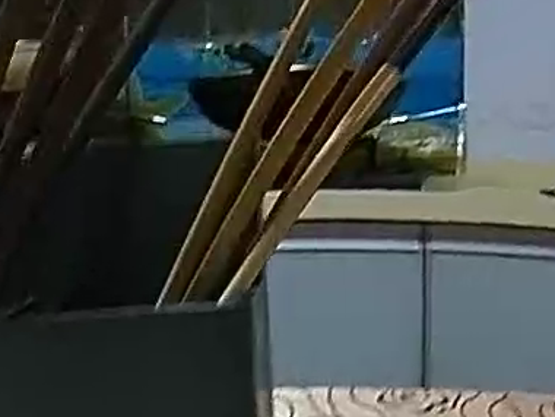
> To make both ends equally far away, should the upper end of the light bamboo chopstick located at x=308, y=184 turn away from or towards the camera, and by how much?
turn it away from the camera by 6°
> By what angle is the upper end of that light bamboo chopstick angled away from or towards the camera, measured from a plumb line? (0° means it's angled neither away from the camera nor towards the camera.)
towards the camera by 6°
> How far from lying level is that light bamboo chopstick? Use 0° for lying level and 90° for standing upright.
54°
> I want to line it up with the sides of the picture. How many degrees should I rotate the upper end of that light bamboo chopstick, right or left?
turn it left by 36°
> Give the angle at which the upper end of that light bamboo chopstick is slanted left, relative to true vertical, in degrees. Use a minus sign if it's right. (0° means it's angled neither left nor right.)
-36
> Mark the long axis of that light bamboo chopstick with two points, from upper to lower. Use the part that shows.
x=396, y=68 and x=225, y=305
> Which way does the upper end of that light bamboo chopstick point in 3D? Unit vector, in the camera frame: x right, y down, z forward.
[0.54, -0.83, -0.15]
